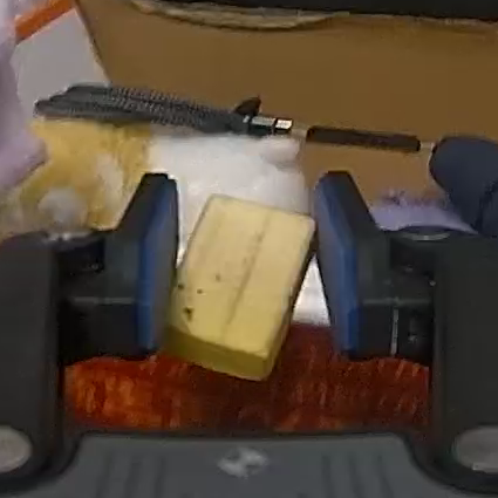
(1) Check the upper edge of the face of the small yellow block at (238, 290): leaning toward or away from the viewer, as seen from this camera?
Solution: away
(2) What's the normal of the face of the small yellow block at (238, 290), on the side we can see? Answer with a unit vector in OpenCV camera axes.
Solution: x=0.10, y=-0.53, z=-0.84
